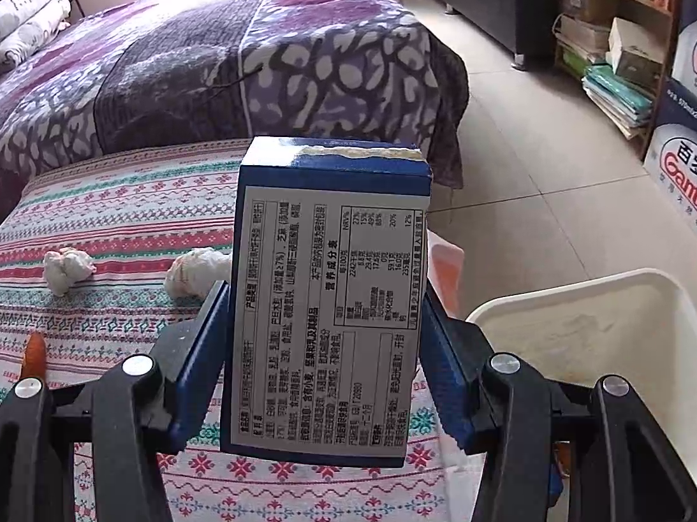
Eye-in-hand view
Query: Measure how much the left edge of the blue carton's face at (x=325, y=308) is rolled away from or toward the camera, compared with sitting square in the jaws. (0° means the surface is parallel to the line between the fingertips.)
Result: away by 4°
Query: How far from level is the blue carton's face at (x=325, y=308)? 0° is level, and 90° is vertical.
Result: 37°
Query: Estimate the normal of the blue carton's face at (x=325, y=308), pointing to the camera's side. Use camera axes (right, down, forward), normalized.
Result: [0.02, -0.04, -1.00]
